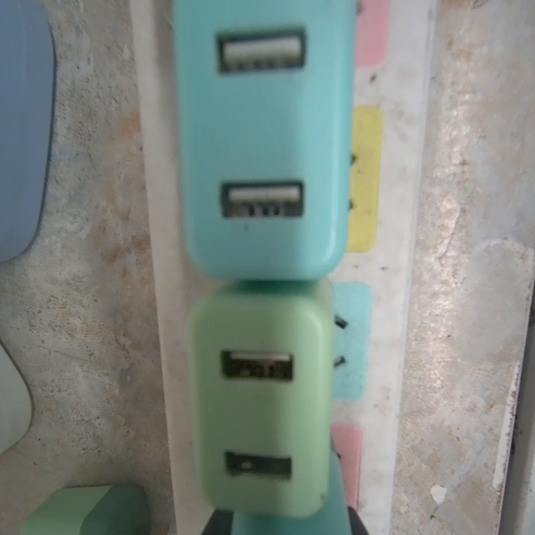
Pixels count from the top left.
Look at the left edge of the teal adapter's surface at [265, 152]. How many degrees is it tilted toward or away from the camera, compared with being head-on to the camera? 8 degrees away
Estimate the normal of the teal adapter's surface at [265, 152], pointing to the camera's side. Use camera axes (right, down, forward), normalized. (-0.14, 0.08, -0.99)
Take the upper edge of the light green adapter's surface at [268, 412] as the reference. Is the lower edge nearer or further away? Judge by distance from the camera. further away
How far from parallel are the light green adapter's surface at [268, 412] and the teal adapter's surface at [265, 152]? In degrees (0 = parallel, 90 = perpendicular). 2 degrees
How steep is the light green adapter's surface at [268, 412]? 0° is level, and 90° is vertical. 2 degrees
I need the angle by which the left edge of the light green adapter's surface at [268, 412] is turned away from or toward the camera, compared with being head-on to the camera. 8 degrees away
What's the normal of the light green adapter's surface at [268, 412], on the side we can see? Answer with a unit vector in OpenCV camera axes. (-0.13, 0.11, -0.99)
